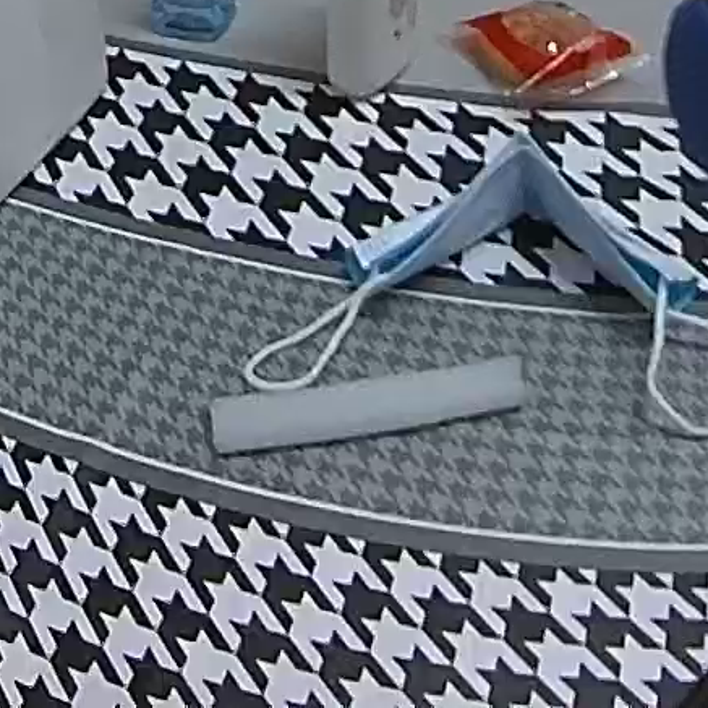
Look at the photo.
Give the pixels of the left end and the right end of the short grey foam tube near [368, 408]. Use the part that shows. [210, 425] and [524, 380]
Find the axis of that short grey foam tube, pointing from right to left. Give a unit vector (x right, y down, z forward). x=-0.99, y=0.13, z=-0.11
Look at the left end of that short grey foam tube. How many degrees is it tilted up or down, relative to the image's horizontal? 8° down
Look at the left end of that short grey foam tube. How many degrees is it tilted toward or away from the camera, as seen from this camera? 7° toward
